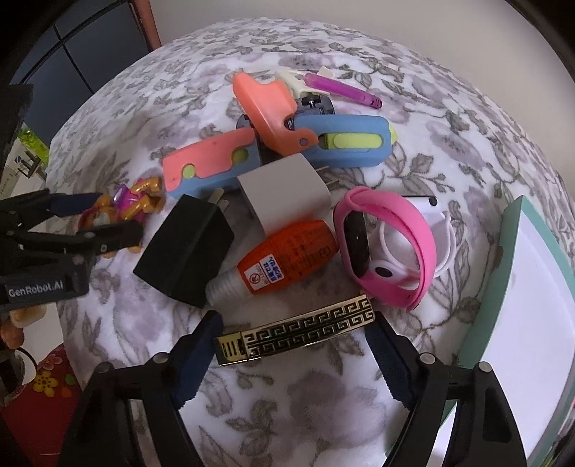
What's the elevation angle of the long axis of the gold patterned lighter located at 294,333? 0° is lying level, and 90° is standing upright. 1 deg
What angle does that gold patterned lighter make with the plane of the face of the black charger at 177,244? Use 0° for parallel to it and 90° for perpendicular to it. 3 deg
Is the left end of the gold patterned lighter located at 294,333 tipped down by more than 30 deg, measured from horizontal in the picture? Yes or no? no
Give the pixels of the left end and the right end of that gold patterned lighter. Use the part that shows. 215,353 and 371,306
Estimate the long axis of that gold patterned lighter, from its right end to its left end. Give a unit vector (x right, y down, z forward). (-0.96, 0.27, -0.10)
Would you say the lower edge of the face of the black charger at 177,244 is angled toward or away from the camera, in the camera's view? toward the camera
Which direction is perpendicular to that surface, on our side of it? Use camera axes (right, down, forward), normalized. (0.02, -0.47, -0.88)
